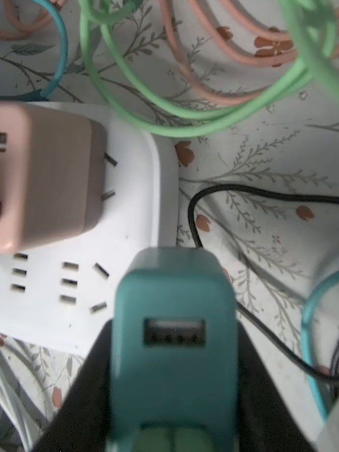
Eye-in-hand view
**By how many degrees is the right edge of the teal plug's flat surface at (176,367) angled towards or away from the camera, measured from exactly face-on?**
1 degree towards

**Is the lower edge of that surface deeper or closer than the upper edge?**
Deeper

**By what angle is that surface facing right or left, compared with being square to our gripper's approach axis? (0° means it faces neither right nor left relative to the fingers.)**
2 degrees left

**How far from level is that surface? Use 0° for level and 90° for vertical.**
15 degrees

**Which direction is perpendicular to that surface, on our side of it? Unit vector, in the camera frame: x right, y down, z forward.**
(-0.04, 0.12, -0.99)

